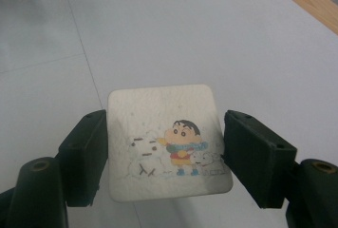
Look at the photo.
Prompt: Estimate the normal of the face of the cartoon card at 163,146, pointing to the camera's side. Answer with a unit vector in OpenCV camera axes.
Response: x=0.09, y=-0.38, z=-0.92

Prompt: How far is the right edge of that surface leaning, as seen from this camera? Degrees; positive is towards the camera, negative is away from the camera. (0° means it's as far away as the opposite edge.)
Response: -4

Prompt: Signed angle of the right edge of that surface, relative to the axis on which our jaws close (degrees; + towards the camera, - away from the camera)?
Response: 1

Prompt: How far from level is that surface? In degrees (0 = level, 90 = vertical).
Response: 8 degrees

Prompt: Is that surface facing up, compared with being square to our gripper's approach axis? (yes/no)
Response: yes

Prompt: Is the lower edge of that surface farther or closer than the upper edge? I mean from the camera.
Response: closer

